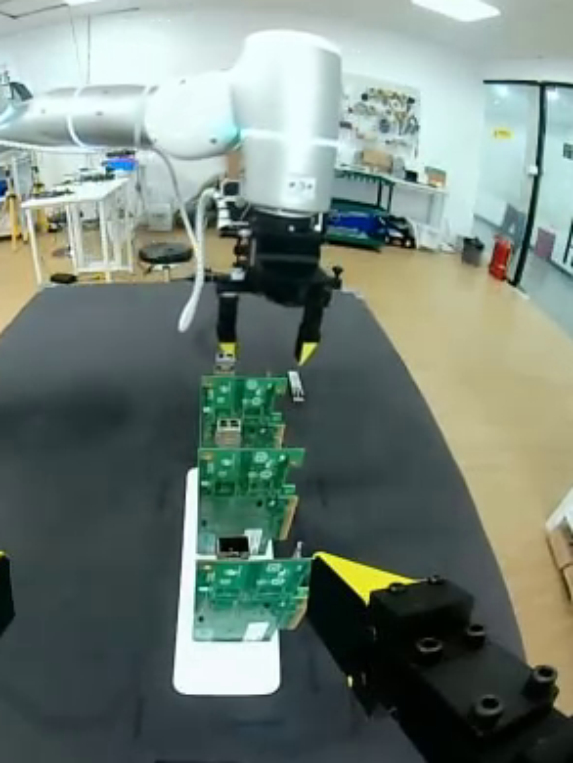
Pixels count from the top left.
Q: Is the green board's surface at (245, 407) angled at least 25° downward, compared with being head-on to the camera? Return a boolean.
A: True
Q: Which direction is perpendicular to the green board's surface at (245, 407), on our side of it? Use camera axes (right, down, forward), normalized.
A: (0.15, 0.54, -0.83)
